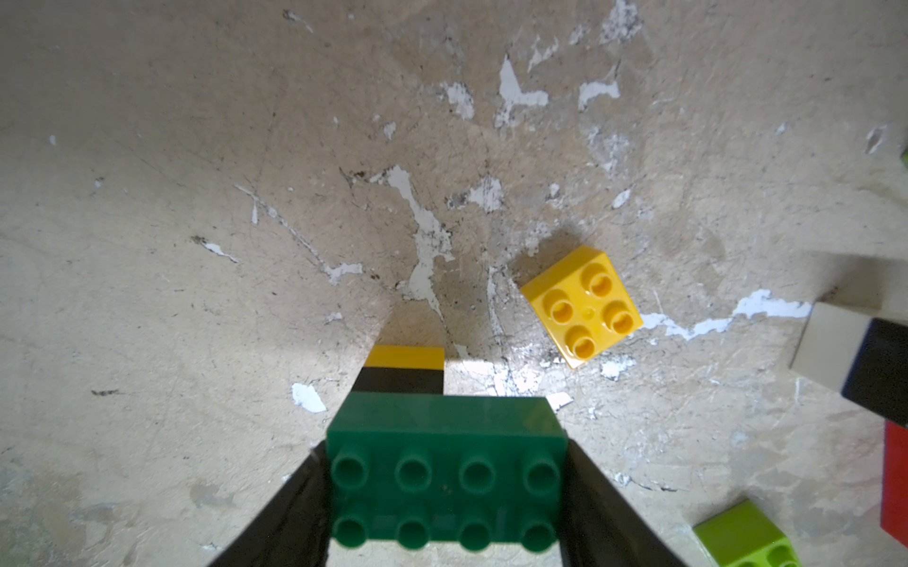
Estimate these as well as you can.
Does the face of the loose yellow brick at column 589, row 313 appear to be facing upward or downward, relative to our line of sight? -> downward
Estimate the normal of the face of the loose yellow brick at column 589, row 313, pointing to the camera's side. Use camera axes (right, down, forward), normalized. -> x=0.01, y=0.20, z=-0.98
